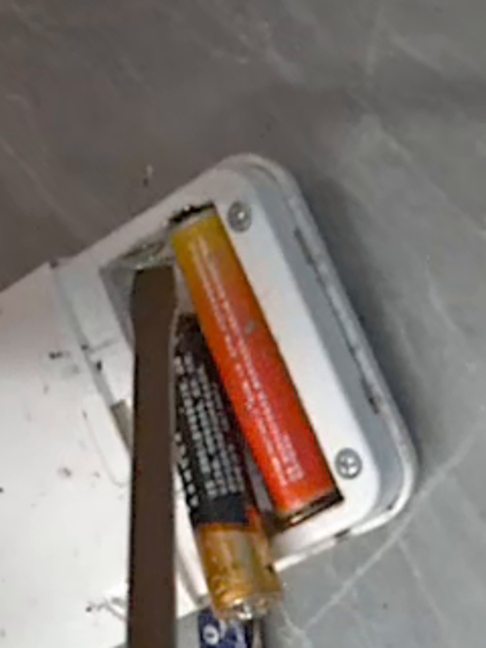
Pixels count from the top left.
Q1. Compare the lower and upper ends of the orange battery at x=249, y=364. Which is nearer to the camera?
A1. lower

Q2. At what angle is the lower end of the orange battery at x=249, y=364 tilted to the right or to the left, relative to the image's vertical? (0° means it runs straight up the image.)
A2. 22° right

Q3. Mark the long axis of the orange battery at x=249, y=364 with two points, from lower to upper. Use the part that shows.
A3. x=311, y=515 and x=187, y=212

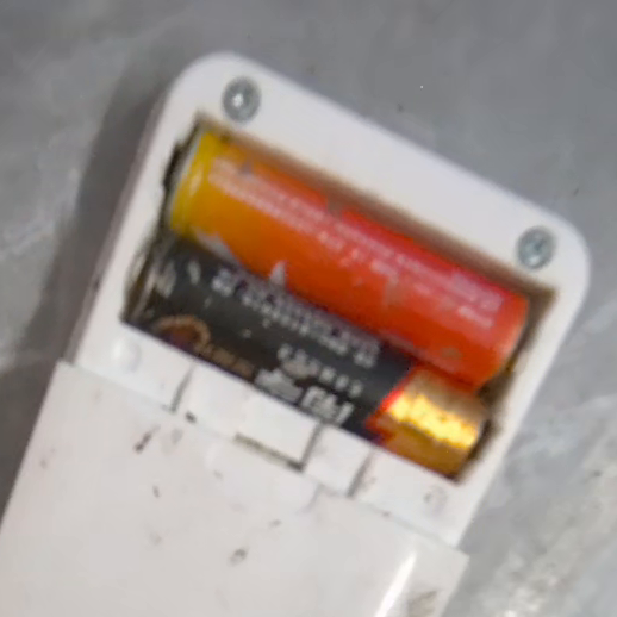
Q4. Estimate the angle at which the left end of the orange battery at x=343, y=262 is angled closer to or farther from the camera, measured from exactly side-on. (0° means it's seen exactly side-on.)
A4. 4° closer

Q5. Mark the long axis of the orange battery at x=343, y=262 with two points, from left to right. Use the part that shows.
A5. x=176, y=170 and x=511, y=356

